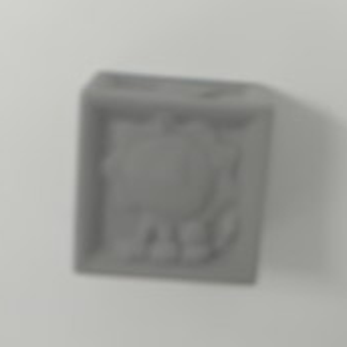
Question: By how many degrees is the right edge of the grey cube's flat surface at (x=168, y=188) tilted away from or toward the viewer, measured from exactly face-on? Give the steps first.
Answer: Normal (right, down, forward): [-0.01, 0.15, -0.99]
Result: 1° toward

